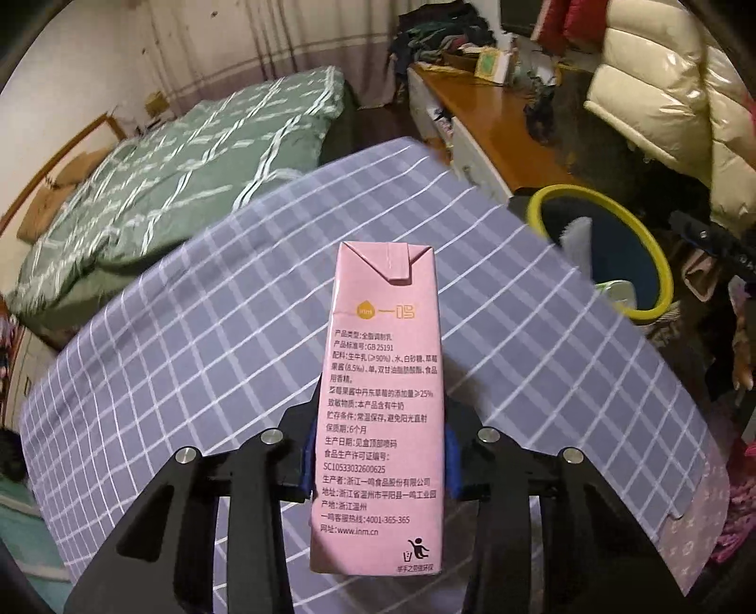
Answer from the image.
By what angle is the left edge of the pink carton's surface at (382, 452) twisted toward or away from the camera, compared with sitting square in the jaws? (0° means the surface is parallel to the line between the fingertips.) 4° toward
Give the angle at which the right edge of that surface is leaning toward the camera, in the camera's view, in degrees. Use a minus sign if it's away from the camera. -6
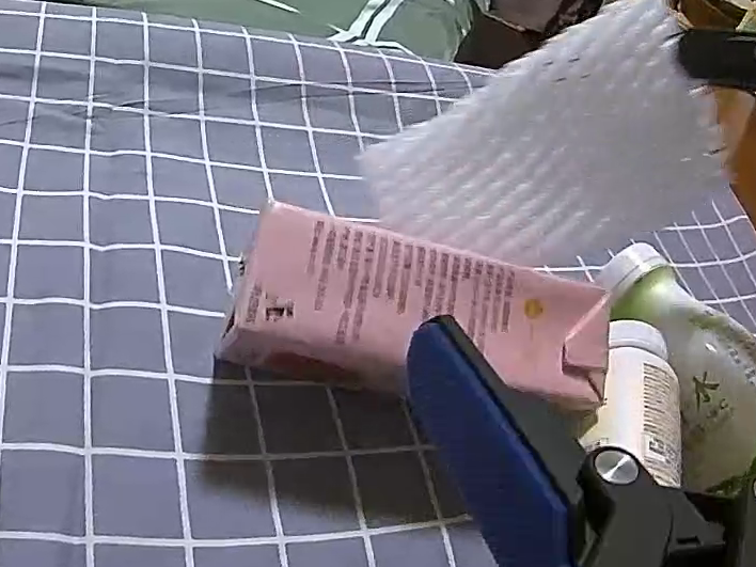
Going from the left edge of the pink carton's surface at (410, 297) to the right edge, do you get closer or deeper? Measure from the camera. Deeper
